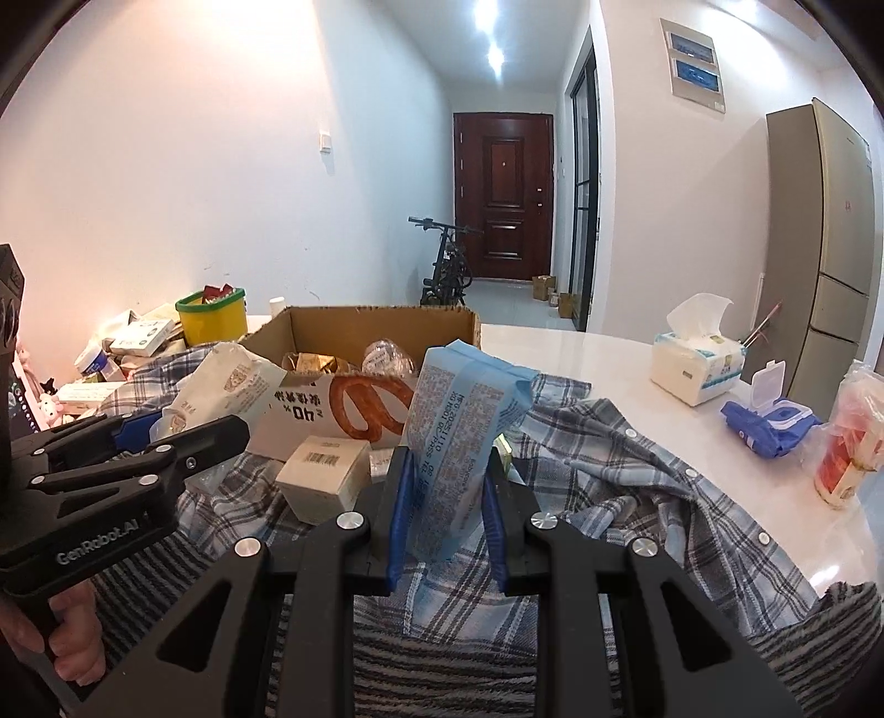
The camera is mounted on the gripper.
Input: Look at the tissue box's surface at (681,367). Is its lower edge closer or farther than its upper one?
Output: Farther.
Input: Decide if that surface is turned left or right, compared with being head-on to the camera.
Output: Left.
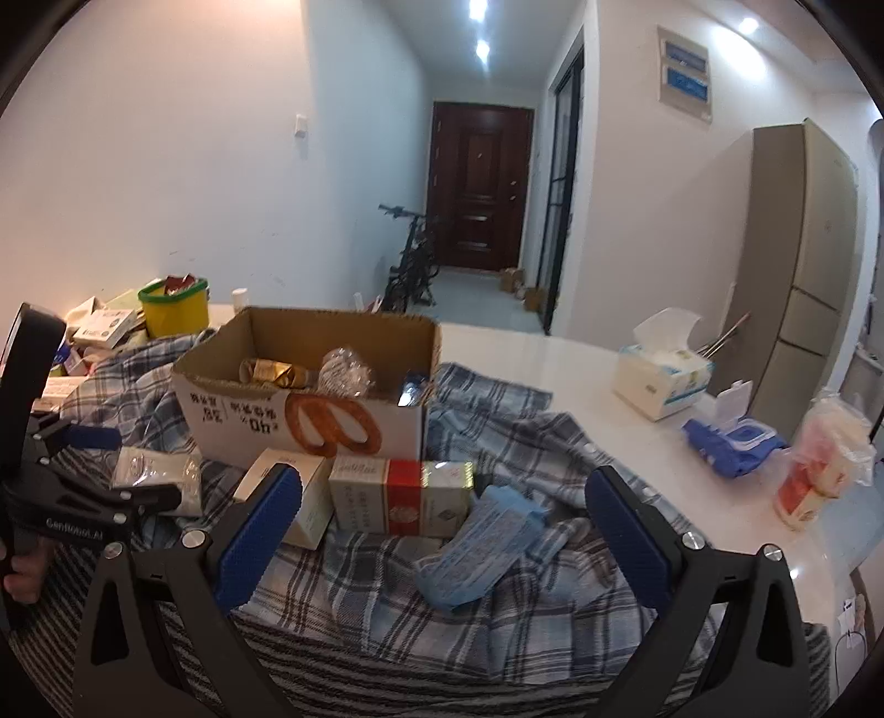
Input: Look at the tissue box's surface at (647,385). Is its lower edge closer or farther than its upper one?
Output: Farther.
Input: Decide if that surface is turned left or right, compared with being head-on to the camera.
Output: Left.
